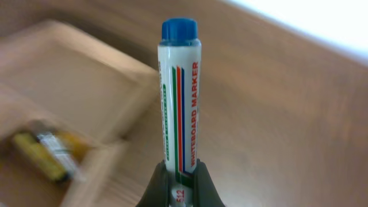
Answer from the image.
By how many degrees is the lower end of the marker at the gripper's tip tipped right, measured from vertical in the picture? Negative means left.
1
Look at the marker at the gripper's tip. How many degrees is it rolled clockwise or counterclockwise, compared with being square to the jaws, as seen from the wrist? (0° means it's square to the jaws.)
1 deg counterclockwise.
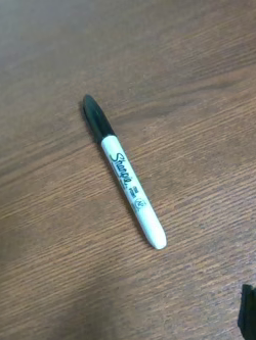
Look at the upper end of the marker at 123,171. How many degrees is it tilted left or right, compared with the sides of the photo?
27 deg left.
